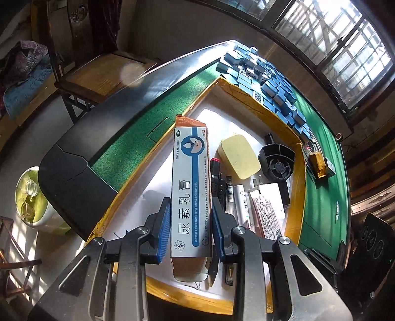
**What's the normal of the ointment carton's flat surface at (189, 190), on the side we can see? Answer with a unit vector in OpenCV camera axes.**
(0.03, -0.42, -0.90)

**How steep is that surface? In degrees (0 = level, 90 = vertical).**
17 deg

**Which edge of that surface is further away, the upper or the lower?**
upper

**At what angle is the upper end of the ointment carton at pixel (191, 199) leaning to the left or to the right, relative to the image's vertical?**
left by 1 deg

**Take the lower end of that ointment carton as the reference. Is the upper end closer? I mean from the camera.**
no

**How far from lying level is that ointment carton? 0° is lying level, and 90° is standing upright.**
1 deg

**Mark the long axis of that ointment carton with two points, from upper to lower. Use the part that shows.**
(189, 115) and (192, 281)

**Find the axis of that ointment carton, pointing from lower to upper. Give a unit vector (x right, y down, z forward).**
(-0.04, -0.91, 0.42)

